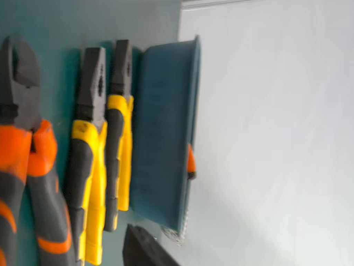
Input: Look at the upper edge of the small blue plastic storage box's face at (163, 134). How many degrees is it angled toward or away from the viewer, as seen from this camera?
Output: toward by 2 degrees
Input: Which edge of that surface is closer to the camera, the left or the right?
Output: right
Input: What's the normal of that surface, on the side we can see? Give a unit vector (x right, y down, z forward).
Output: (-0.26, 0.04, -0.97)
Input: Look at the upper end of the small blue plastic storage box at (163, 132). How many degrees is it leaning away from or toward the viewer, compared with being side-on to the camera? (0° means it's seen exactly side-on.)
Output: toward by 4 degrees
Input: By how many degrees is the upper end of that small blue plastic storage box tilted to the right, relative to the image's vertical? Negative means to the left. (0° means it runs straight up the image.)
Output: 3
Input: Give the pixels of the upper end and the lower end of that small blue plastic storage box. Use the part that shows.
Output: (168, 38) and (158, 231)
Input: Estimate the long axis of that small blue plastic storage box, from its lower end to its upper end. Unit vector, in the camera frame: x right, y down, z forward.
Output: (0.07, -1.00, -0.06)
